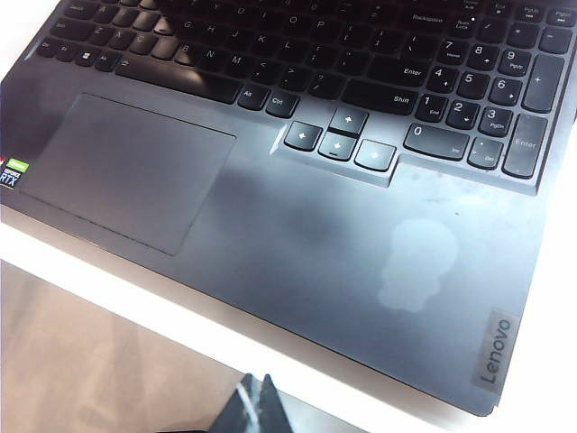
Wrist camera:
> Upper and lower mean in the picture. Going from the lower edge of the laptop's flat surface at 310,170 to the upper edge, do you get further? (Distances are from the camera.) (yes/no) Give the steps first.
Normal (right, down, forward): x=-0.22, y=-0.36, z=-0.91
Result: Yes.
